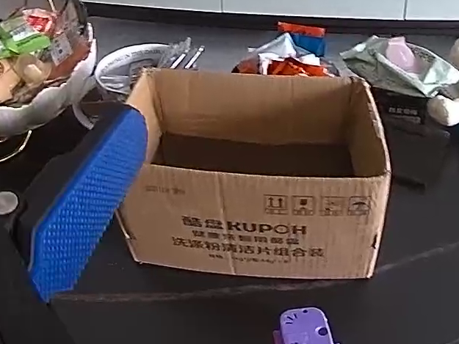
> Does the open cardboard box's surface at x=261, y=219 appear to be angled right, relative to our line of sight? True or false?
false
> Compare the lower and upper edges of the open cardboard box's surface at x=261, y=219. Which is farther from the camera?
lower
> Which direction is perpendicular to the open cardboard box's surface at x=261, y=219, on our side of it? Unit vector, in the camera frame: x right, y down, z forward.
(-0.15, 0.70, -0.70)
